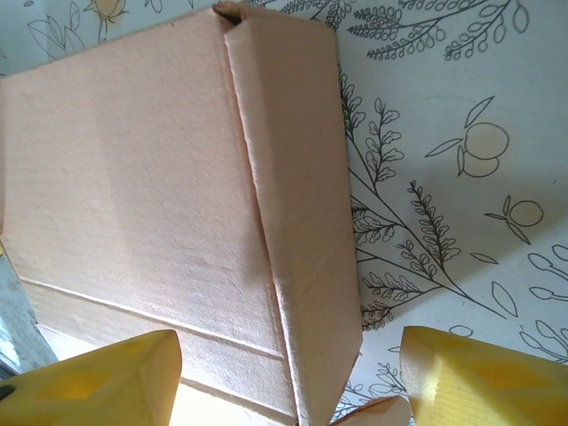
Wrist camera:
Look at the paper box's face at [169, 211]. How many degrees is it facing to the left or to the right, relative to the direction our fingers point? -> To the left by 31°.
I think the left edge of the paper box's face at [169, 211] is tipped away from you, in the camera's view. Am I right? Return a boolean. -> True
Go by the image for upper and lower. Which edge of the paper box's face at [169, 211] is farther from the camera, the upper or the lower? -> The lower edge.
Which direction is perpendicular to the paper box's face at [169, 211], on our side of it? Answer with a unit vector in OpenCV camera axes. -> (-0.51, 0.33, -0.79)
